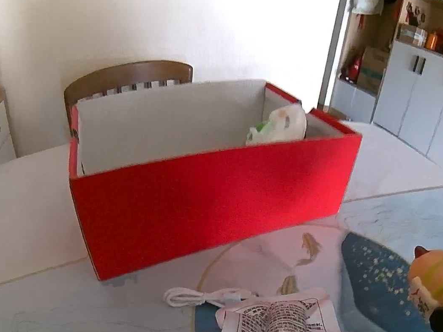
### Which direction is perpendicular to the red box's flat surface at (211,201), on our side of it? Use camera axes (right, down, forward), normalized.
(0.39, 0.49, -0.78)

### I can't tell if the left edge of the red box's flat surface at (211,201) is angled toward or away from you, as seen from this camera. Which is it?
Toward.

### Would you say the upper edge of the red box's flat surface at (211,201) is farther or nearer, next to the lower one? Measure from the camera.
Nearer.

